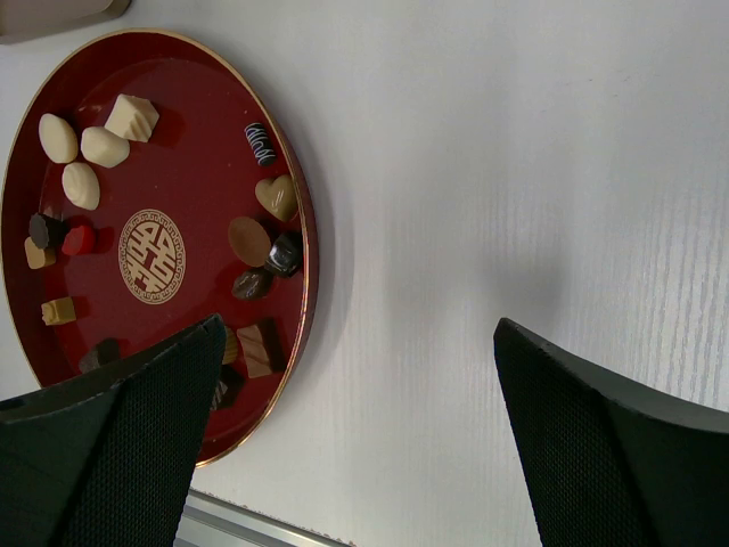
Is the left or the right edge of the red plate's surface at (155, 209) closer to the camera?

The right edge

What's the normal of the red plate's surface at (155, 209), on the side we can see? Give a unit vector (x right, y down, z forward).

(-0.42, 0.08, -0.91)

